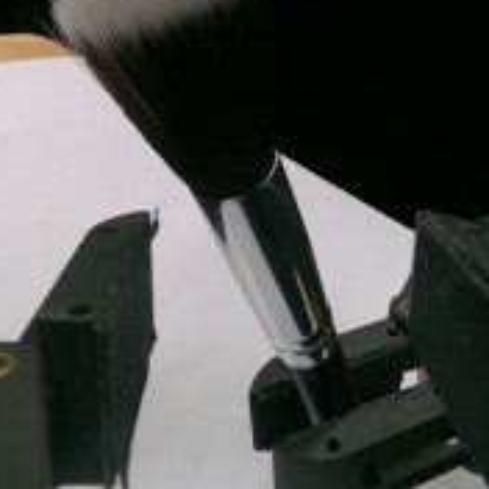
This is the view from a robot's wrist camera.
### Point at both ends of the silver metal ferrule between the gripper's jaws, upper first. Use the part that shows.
<241, 173> and <315, 366>

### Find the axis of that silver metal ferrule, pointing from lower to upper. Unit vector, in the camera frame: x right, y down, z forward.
[-0.27, -0.64, -0.72]

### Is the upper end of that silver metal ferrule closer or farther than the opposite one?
Closer

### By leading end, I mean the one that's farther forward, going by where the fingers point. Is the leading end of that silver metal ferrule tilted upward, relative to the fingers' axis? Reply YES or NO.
NO

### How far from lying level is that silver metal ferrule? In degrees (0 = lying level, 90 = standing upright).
52 degrees

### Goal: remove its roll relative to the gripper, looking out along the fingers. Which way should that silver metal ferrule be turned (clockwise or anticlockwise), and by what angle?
Turn it clockwise by 20 degrees

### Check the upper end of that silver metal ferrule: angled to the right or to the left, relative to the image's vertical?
To the left

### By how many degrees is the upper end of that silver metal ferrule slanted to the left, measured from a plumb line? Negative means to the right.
30

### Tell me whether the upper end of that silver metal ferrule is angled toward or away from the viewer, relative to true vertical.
Toward the viewer

